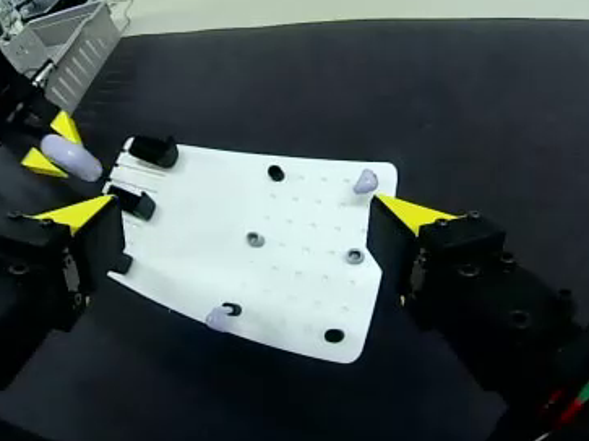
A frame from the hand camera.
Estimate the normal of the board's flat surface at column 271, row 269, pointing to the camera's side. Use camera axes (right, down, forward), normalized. x=-0.28, y=-0.30, z=-0.91
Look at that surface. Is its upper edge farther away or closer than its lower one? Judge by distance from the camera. Farther away.
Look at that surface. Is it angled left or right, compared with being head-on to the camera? Left.
